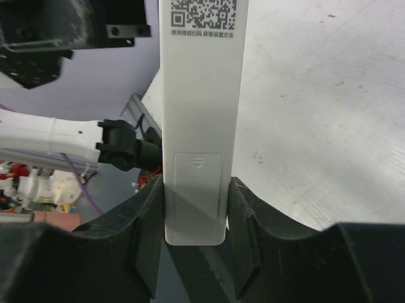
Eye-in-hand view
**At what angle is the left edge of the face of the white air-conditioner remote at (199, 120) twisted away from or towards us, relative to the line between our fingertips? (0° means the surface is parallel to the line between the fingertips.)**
Towards by 3°.

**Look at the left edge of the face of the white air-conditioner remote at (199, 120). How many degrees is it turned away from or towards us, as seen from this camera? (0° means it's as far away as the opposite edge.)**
Towards by 3°.

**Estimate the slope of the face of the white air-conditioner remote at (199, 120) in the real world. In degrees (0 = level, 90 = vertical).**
62°.

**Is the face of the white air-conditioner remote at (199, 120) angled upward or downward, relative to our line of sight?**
Down.

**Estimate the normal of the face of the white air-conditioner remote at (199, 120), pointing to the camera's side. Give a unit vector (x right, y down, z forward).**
x=0.06, y=0.38, z=-0.92

